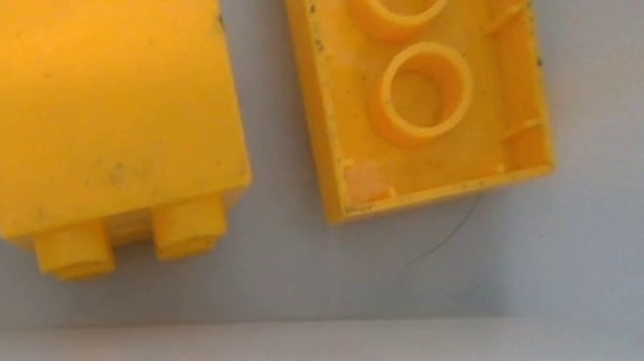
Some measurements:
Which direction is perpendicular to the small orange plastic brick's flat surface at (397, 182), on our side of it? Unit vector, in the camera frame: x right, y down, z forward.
x=0.27, y=-0.14, z=-0.95
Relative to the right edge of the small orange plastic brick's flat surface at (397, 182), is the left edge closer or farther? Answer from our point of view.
closer
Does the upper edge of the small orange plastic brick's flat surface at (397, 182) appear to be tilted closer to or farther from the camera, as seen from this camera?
farther from the camera
